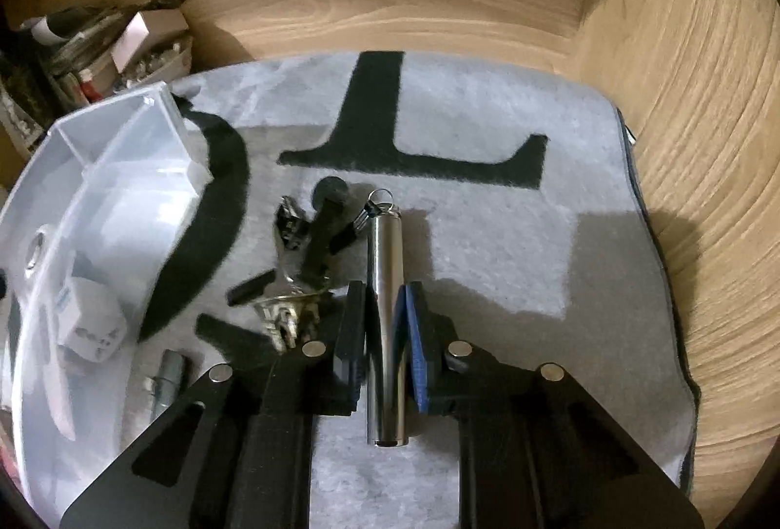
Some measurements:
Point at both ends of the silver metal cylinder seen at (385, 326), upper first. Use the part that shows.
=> (384, 204) and (386, 446)
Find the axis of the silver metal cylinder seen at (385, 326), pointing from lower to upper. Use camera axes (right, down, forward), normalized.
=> x=-0.02, y=-0.92, z=0.39
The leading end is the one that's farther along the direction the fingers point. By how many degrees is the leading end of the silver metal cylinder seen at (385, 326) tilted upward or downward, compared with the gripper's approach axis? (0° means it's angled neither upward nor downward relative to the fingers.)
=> 43° up
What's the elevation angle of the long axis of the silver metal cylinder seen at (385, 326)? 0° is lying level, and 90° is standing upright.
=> 2°
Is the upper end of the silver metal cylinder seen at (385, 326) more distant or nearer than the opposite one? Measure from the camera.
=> more distant
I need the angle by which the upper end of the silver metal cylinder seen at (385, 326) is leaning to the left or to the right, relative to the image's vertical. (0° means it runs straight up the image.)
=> 1° left
